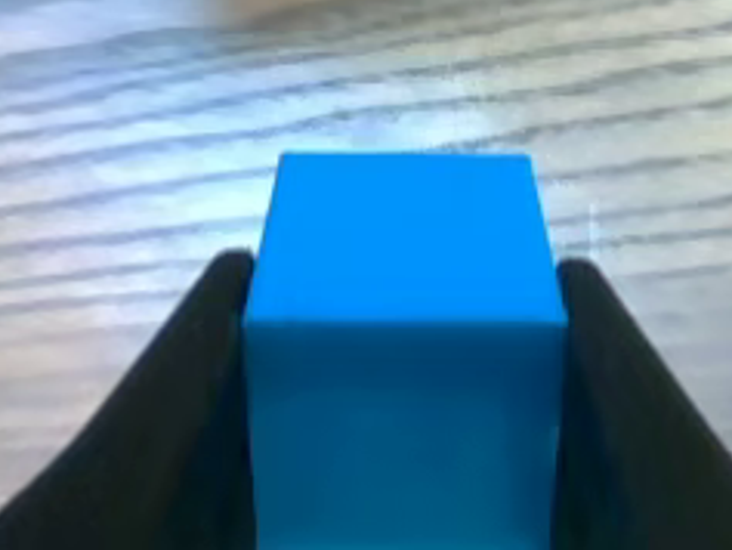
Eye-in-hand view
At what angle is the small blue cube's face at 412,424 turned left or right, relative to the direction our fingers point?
Right by 7 degrees.
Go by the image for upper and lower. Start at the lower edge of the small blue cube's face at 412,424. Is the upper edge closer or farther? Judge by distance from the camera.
Closer.
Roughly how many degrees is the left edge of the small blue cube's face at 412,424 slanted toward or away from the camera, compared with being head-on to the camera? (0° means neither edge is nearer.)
Toward by 3 degrees.
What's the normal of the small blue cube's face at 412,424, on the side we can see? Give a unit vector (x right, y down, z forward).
(0.01, 0.49, -0.87)
